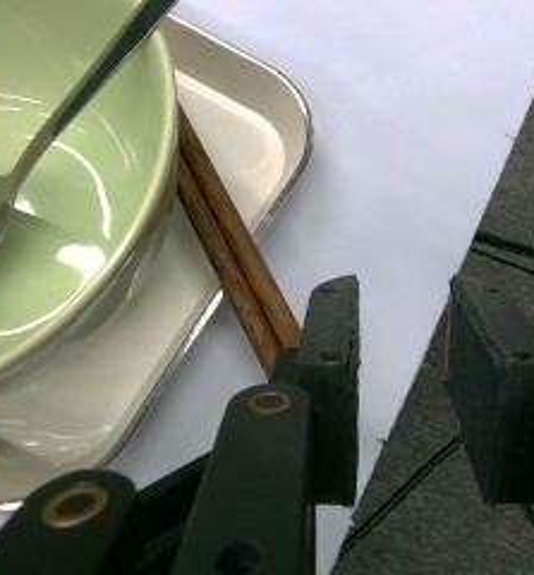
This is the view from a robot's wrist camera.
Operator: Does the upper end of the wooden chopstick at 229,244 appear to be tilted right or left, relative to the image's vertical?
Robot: left
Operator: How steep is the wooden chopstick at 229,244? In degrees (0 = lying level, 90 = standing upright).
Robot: 3 deg
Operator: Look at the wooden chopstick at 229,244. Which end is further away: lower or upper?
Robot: upper
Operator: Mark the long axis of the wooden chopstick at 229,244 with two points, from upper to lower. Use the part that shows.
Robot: 164,115 and 288,363
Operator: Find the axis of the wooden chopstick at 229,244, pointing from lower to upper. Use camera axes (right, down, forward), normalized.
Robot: x=-0.43, y=-0.85, z=0.31
